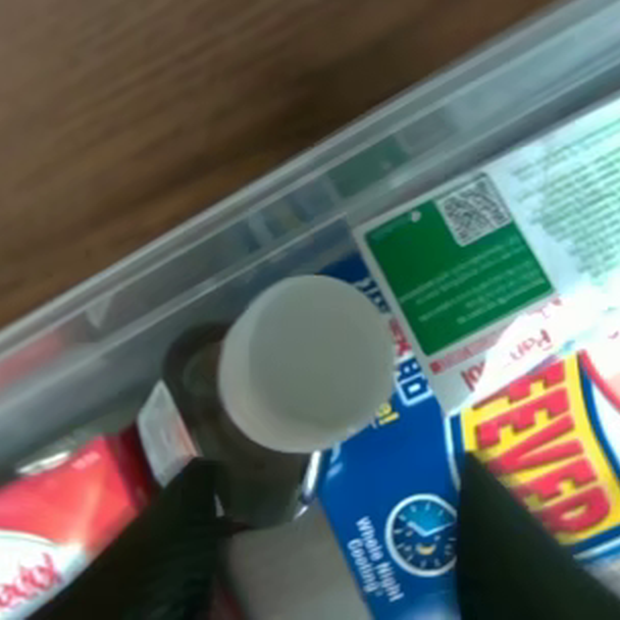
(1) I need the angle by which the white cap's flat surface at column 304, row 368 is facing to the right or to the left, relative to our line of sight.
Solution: 2 degrees left
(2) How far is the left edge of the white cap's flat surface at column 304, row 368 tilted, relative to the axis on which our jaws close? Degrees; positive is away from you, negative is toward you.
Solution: 1
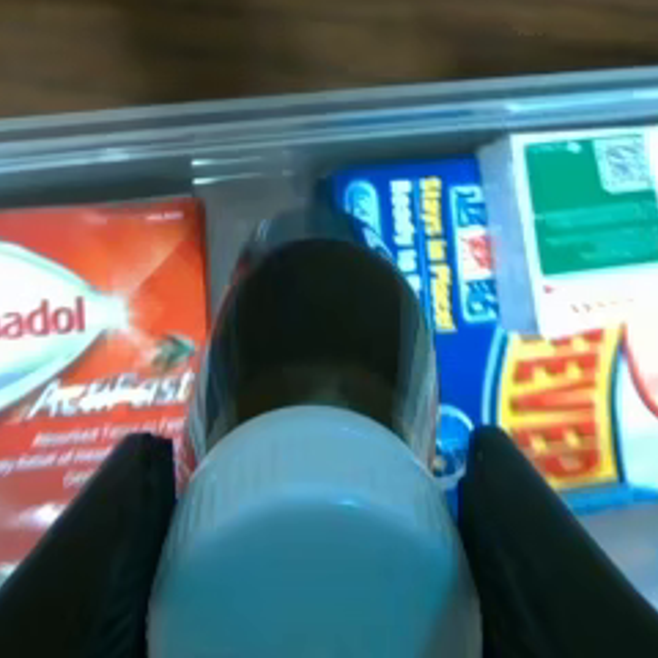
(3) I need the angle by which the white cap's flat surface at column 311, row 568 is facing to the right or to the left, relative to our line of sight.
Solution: 2 degrees right
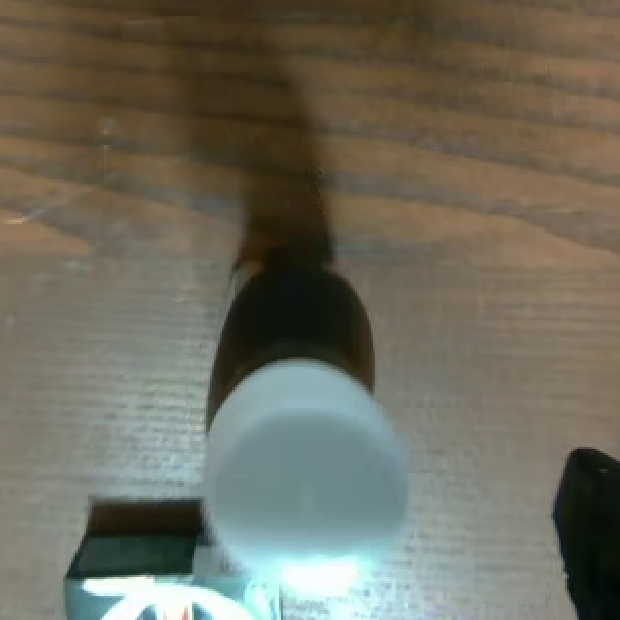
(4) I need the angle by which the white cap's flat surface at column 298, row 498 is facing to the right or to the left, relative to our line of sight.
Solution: 1 degree left
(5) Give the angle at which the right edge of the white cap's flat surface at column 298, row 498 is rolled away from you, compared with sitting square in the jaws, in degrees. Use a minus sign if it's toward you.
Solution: -7
